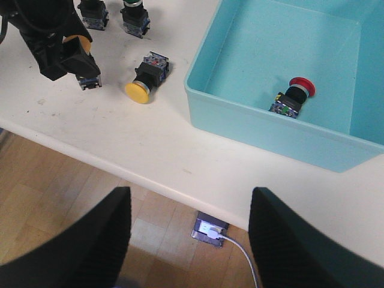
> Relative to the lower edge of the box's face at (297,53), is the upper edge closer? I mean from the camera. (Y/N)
N
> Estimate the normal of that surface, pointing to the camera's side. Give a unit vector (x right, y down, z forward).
[0.02, -0.42, -0.91]
